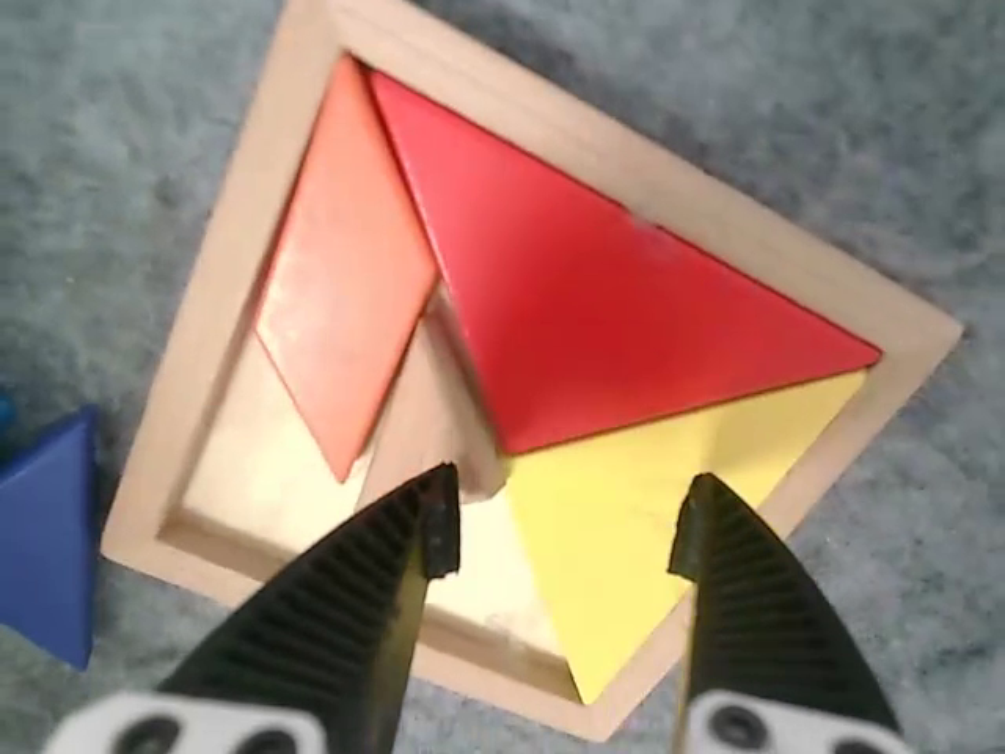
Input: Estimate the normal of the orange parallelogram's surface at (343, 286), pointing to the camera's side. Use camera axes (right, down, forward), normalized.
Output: (-0.07, 0.42, -0.91)
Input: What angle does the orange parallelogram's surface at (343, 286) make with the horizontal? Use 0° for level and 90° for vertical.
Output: 2°
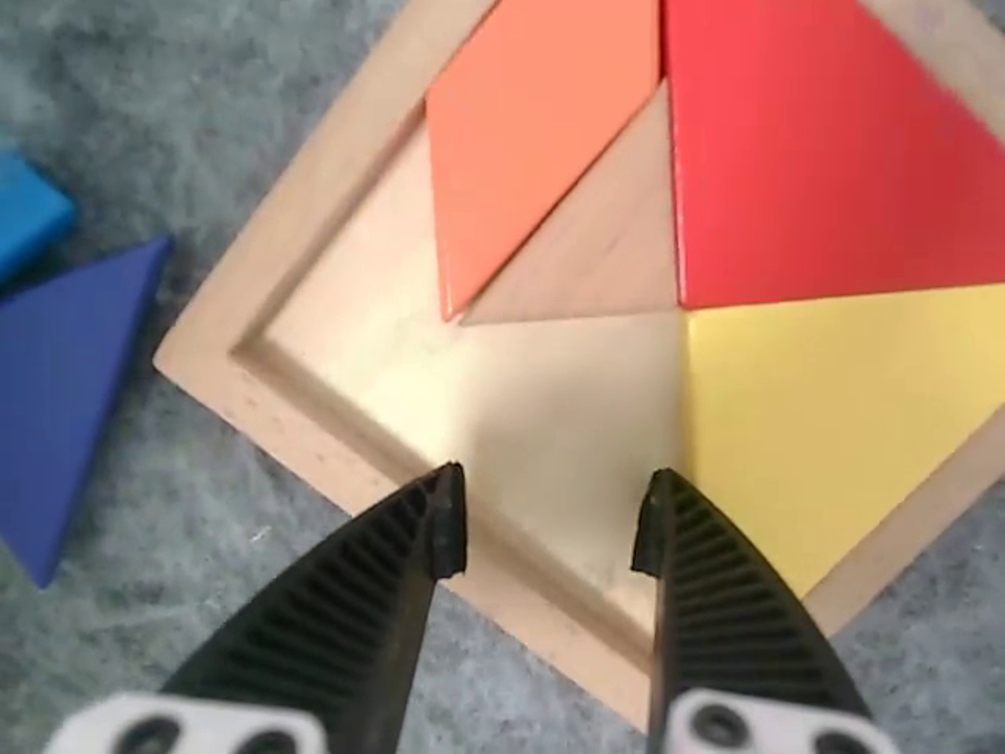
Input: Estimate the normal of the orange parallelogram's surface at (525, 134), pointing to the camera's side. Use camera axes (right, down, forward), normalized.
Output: (-0.03, 0.17, -0.98)
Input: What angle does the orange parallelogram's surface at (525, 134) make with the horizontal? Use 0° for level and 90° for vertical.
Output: 2°
